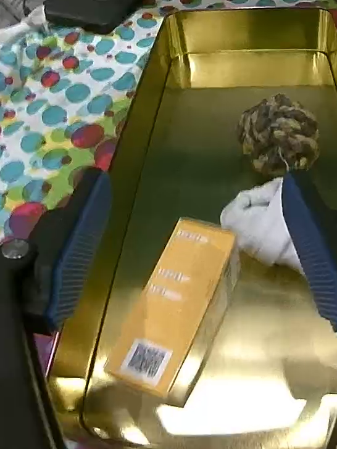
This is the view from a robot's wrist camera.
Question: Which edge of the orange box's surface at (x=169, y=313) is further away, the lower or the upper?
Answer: Upper

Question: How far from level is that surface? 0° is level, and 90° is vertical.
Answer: 1°

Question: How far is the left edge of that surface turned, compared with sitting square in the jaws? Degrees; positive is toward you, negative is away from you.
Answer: -6

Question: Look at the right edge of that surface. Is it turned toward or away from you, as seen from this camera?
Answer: Toward

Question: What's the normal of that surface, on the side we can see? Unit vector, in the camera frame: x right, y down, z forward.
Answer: (-0.15, -0.51, -0.85)

